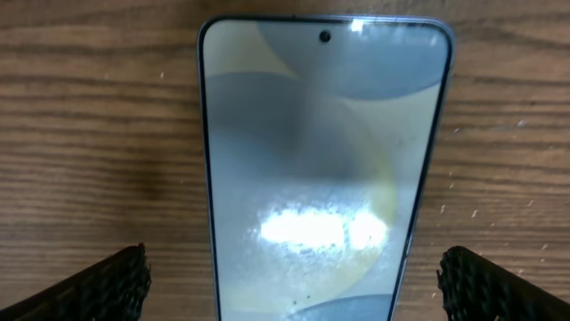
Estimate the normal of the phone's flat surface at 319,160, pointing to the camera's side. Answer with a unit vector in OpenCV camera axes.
x=-0.03, y=0.35, z=-0.94
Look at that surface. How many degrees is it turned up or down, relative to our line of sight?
Down by 21°
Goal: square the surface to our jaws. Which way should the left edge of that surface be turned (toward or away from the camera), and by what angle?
Turn it toward the camera by 1°
